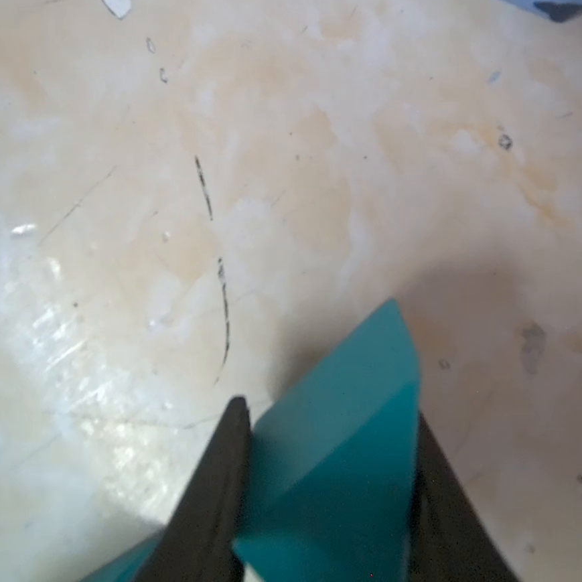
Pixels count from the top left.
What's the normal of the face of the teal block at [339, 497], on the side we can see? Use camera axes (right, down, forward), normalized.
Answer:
x=-0.02, y=0.28, z=-0.96
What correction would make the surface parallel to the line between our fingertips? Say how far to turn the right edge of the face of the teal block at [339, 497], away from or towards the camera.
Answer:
0°
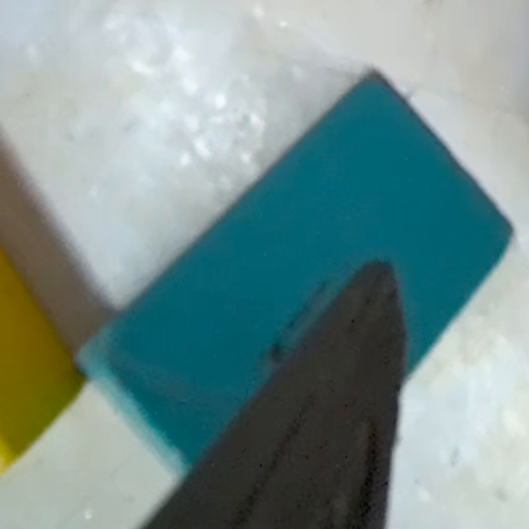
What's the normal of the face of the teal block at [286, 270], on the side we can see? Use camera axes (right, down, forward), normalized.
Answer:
x=0.15, y=-0.05, z=-0.99
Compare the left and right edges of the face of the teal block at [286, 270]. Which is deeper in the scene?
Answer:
the right edge
